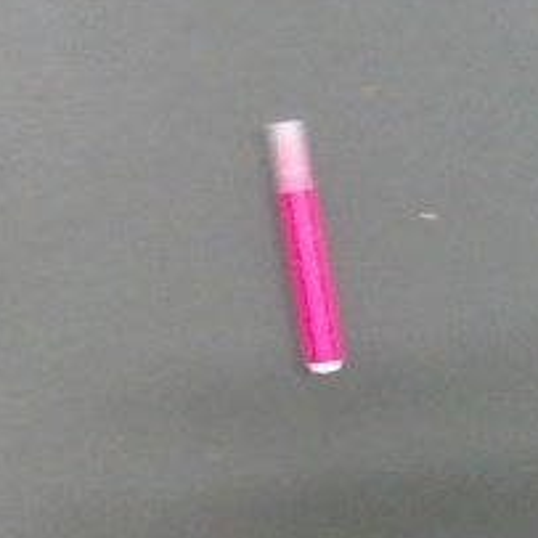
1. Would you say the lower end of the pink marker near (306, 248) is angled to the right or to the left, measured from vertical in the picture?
to the right
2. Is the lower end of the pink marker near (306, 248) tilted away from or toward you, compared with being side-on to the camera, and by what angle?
6 degrees away from me
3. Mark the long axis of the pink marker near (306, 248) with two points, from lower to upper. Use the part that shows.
(327, 373) and (285, 121)
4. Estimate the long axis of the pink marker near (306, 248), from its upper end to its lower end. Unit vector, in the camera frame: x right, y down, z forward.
(0.17, 0.98, 0.11)
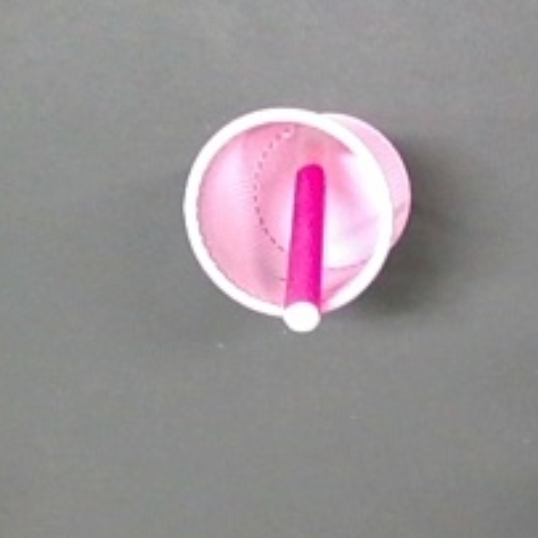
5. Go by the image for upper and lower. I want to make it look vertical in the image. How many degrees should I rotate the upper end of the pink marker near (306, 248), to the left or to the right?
turn it 4 degrees to the left
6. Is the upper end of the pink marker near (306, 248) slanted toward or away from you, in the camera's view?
away from me
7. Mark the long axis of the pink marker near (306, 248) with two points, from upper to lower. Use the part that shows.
(312, 164) and (300, 330)
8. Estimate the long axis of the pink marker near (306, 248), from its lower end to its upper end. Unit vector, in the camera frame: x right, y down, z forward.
(0.08, -0.71, 0.70)
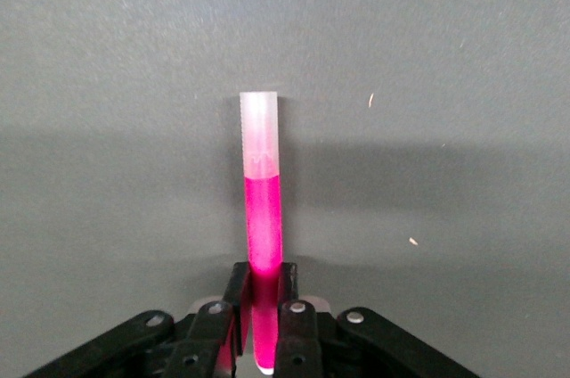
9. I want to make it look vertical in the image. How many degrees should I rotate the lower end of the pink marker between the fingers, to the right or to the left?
turn it 1 degree to the left
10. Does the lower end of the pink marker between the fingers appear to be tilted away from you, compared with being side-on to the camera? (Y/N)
Y
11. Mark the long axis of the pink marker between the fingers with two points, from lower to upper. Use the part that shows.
(266, 372) and (260, 92)
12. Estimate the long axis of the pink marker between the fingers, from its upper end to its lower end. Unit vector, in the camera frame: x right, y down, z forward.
(0.01, 0.97, 0.25)
